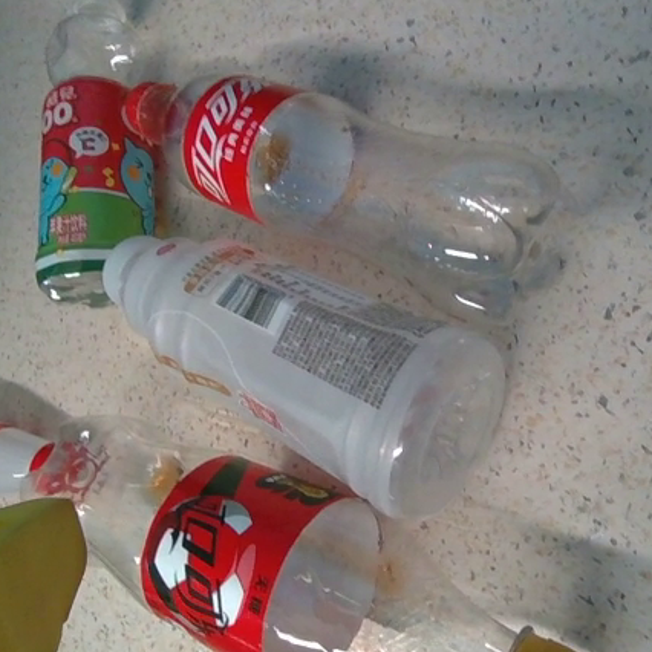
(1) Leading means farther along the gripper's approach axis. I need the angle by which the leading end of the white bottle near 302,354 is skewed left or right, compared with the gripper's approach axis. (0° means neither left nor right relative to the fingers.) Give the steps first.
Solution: Ends: left 113,252; right 485,453
Axis, right to left (right, down, forward): [-0.73, -0.36, 0.59]
Fingers: [0.07, -0.47, 0.88]
Result: 50 deg left
